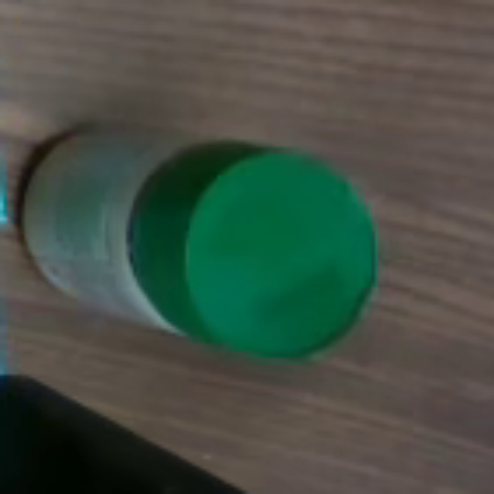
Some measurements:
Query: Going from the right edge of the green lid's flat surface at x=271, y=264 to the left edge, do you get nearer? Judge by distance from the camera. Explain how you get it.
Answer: Normal (right, down, forward): x=0.65, y=0.15, z=-0.74
Result: yep
